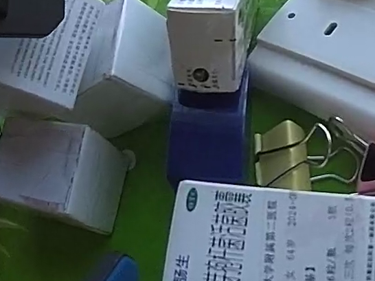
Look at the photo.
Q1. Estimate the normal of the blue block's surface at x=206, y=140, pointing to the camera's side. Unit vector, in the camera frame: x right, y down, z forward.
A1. [-0.20, -0.24, -0.95]

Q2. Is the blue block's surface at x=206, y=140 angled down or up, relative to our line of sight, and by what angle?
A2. 14 degrees up

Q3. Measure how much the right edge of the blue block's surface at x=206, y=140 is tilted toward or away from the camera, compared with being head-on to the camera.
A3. 9 degrees toward the camera

